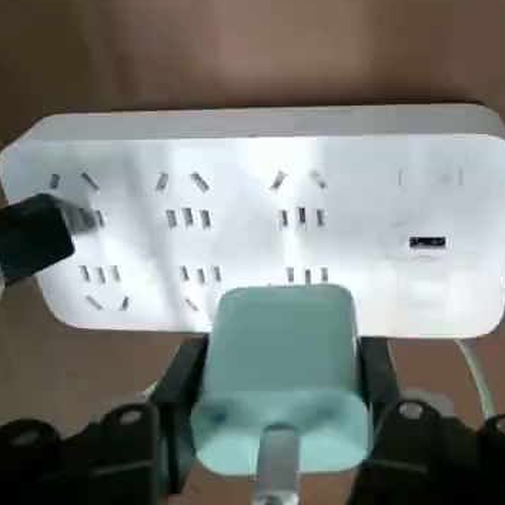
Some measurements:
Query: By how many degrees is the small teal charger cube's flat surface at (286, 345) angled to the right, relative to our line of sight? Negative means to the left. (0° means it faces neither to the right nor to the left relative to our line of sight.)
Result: -5
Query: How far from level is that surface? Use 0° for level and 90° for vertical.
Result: 87°
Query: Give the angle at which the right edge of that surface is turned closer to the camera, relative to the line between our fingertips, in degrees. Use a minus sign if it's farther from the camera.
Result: 1
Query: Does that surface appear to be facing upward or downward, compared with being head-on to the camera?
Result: up
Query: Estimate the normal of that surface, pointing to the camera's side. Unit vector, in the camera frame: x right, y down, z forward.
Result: x=-0.08, y=-0.83, z=-0.54
